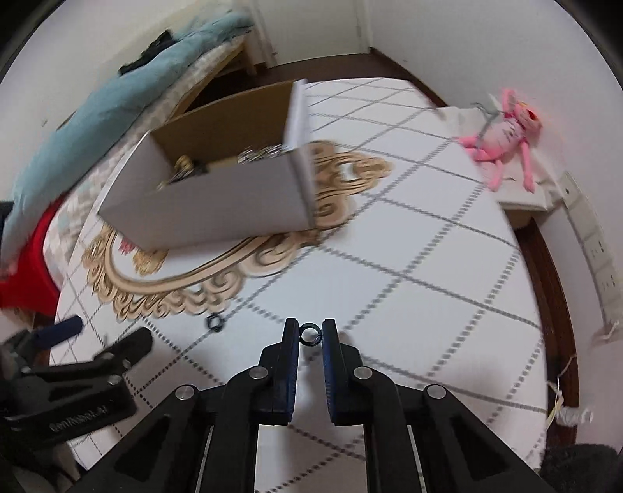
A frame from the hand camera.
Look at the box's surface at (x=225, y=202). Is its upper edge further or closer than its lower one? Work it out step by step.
Normal (right, down, forward): [0.02, 0.86, -0.50]
Result: Closer
